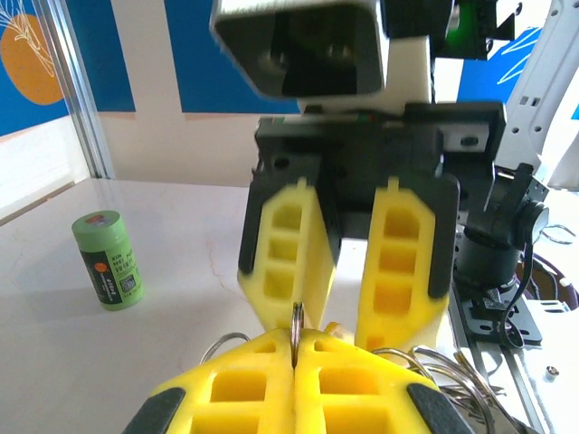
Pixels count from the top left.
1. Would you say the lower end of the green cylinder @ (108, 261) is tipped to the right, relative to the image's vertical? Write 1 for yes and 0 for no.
1
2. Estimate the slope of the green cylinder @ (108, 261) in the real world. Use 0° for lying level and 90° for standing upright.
88°
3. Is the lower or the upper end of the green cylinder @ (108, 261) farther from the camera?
lower
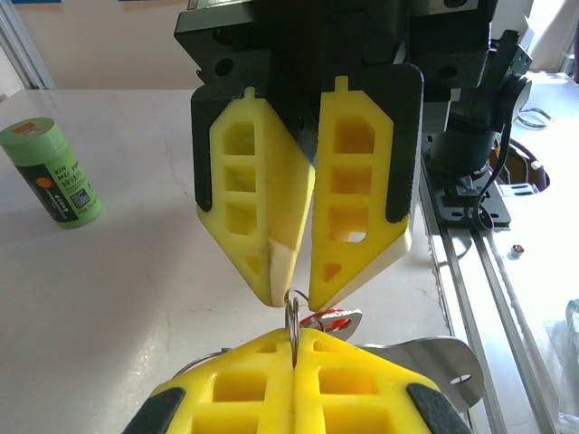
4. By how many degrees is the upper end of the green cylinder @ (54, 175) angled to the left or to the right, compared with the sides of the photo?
left by 32°
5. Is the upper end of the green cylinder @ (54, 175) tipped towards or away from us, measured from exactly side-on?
towards
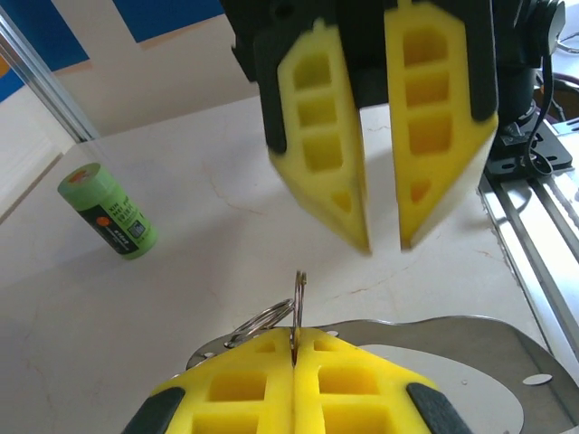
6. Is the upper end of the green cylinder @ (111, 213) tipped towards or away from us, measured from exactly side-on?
towards
